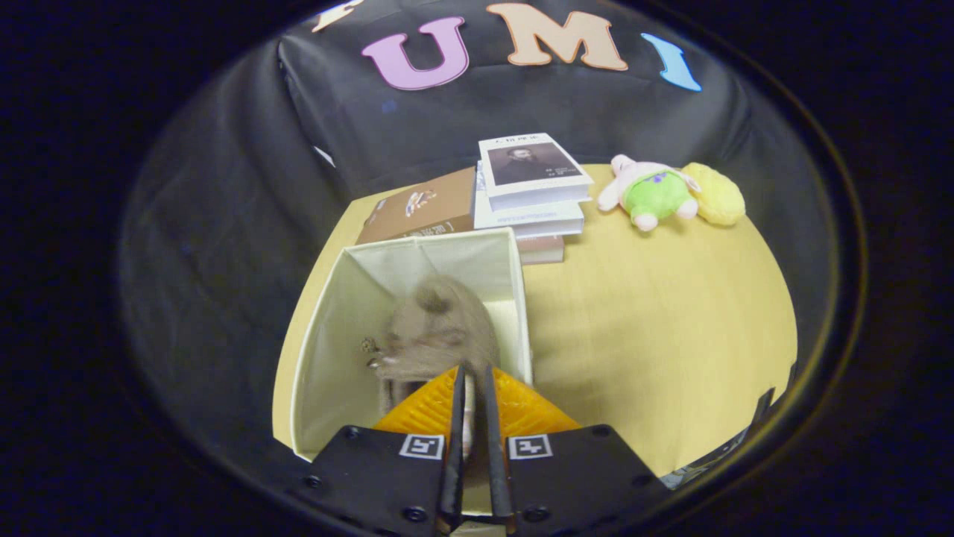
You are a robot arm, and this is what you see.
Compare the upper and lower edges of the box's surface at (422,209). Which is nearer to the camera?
Lower
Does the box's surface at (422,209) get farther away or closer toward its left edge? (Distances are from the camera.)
Farther away
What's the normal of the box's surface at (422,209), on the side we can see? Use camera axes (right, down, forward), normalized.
(-0.40, -0.54, -0.74)
